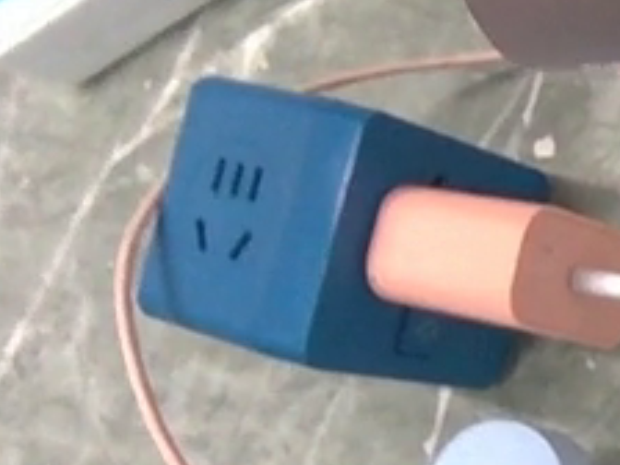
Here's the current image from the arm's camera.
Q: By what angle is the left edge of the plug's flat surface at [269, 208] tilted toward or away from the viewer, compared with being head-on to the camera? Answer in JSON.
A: {"direction": "away", "degrees": 51}
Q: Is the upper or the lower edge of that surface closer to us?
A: lower
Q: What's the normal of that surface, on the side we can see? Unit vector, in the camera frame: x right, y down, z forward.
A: x=-0.75, y=-0.19, z=-0.64
